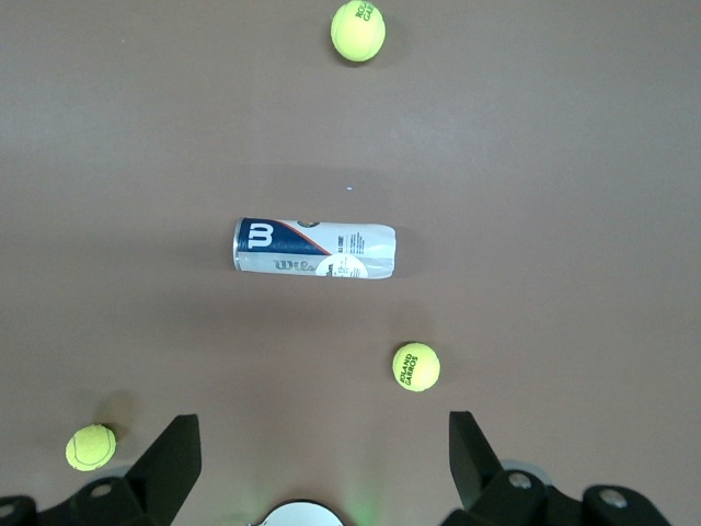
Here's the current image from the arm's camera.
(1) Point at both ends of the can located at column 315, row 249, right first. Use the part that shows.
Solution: column 395, row 253 and column 233, row 245
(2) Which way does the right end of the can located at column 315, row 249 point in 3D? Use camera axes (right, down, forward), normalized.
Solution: [1.00, 0.05, 0.02]
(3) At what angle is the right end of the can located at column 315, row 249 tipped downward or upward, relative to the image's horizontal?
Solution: Down by 3 deg
